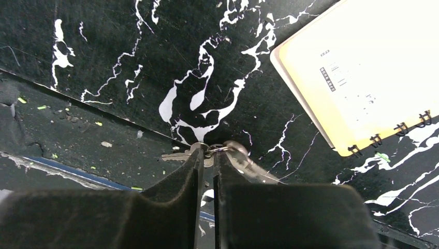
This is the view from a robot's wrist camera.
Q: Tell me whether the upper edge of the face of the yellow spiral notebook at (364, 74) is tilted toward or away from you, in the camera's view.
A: Toward me.
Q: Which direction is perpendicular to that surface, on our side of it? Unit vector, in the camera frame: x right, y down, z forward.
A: (-0.09, 0.50, -0.86)
